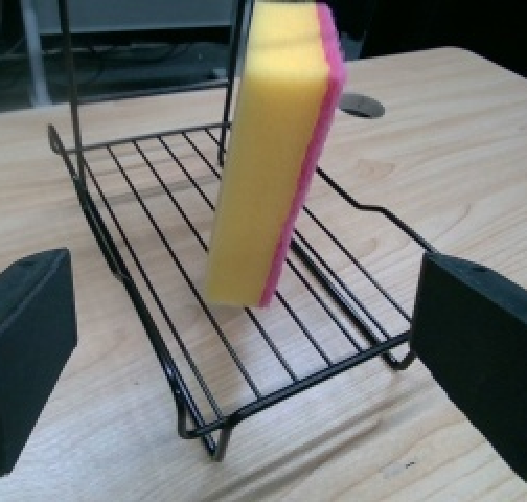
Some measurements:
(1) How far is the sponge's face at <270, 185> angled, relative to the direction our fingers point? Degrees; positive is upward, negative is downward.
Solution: -27
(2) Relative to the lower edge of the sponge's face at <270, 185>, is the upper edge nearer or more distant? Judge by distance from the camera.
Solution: nearer
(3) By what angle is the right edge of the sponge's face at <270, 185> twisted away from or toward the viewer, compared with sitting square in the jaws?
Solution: toward by 10°
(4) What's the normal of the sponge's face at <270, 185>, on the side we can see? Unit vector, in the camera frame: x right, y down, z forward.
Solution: x=-0.07, y=0.68, z=-0.73
